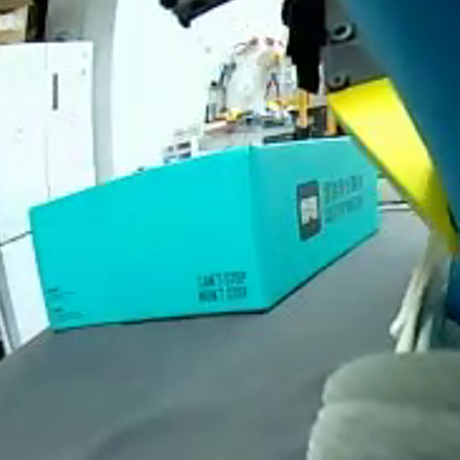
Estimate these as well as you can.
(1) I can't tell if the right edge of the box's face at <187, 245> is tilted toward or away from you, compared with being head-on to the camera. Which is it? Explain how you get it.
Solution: Normal (right, down, forward): (-0.50, 0.19, -0.84)
Result: Toward.
